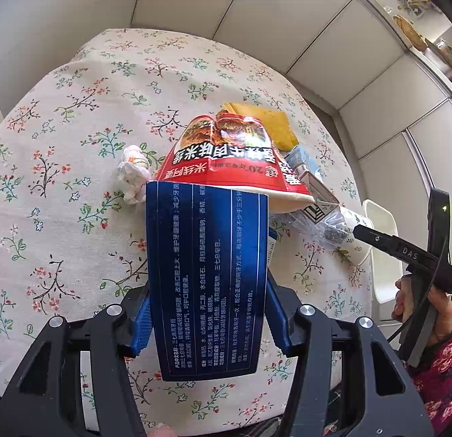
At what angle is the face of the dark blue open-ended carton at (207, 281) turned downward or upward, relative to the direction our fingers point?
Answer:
up by 16°
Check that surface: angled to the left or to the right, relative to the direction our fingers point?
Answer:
right
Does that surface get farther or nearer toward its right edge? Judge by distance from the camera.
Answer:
farther
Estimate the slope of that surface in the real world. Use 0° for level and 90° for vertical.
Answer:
18°
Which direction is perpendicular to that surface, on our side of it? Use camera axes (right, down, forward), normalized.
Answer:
x=0.30, y=-0.02, z=-0.95
